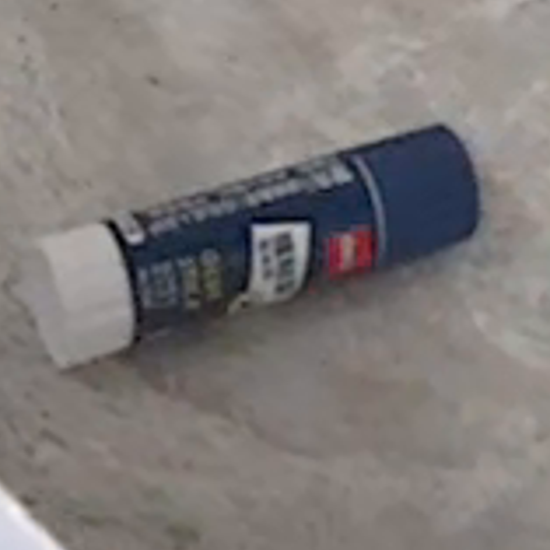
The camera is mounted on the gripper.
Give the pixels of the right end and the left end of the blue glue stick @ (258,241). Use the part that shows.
(477,177) and (35,307)
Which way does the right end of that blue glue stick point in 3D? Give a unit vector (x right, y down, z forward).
(0.91, -0.24, 0.34)
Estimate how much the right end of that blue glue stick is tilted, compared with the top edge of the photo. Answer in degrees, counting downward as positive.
-16
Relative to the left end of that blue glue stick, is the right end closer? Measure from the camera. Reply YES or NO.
NO
